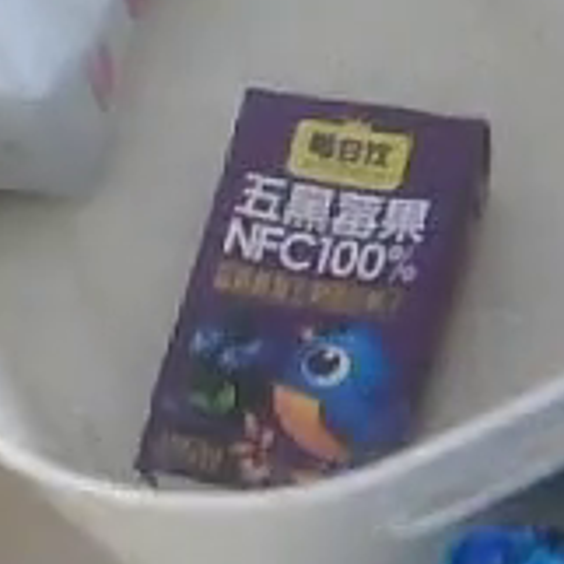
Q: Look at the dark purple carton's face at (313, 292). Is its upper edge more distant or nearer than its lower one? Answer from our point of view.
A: more distant
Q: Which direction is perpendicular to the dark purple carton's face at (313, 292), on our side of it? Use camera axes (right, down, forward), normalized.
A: [-0.09, -0.42, -0.90]
